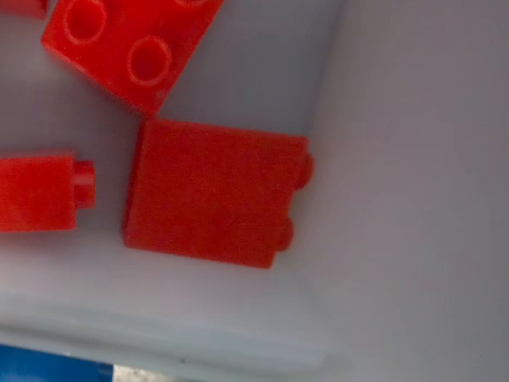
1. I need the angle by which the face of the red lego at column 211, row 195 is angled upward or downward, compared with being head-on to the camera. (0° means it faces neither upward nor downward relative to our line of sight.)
downward by 8 degrees
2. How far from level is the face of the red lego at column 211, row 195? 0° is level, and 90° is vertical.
2 degrees
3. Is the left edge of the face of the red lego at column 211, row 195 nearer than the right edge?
yes
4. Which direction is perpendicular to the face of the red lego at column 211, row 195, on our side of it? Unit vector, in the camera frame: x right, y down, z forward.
x=0.39, y=0.13, z=-0.91
